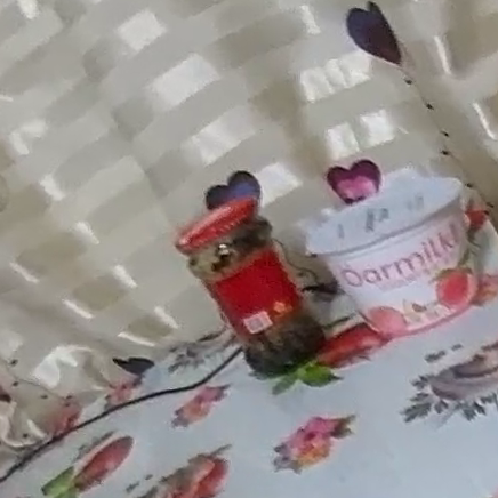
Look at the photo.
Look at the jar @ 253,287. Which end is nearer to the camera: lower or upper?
upper

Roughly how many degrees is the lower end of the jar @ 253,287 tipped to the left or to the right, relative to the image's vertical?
27 degrees right

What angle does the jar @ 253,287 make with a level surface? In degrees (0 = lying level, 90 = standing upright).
87 degrees

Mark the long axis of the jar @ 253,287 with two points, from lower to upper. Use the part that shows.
294,367 and 213,207

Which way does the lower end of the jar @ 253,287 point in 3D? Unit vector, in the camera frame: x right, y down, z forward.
[0.44, 0.87, 0.23]

